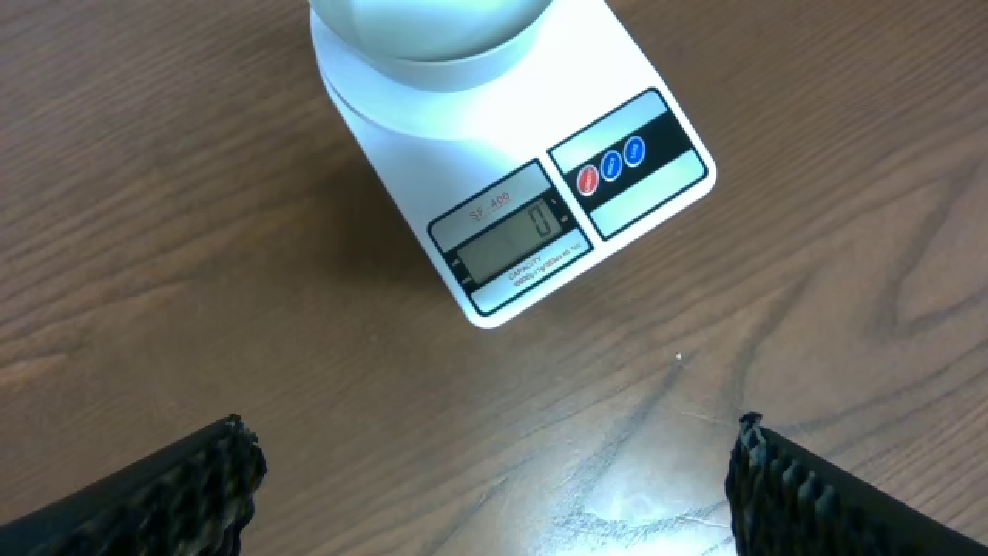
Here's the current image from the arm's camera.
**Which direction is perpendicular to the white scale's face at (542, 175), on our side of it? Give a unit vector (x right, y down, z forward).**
[0.02, -0.06, -1.00]

